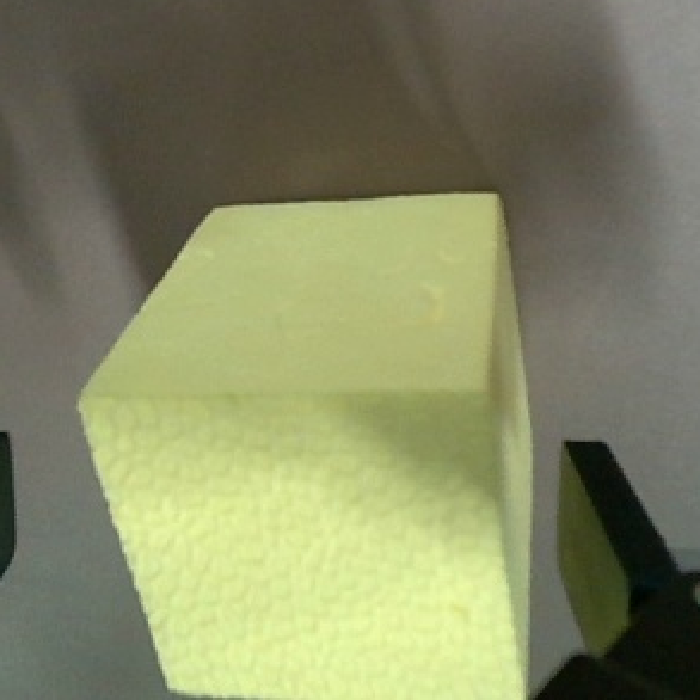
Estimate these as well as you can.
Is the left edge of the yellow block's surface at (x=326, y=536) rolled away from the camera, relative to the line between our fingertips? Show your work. Normal (right, down, forward): (-0.20, 0.54, -0.82)
Line between the fingertips: (1.00, -0.02, 0.00)
Result: yep
